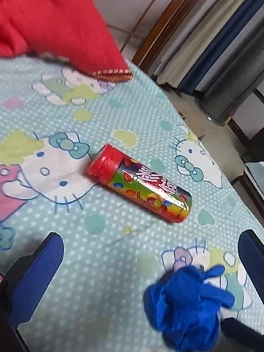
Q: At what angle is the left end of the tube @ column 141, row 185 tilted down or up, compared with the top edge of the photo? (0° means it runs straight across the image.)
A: Up by 31°
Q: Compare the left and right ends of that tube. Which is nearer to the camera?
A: The left end
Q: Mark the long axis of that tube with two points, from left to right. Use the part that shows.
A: column 93, row 156 and column 188, row 214
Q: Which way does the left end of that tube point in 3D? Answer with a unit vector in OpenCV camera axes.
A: (-0.84, -0.52, -0.12)
